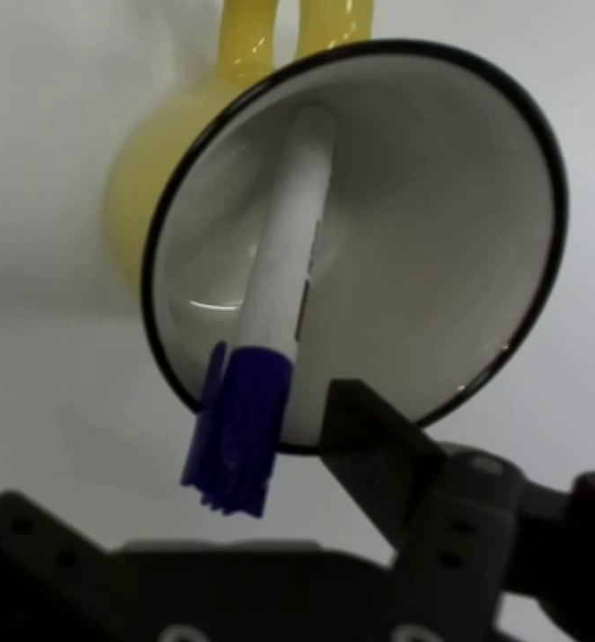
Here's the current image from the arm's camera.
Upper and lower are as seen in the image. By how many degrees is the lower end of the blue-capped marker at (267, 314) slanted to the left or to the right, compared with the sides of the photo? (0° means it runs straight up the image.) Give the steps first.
Ends: lower (216, 510); upper (322, 107)
Result: 15 degrees to the left
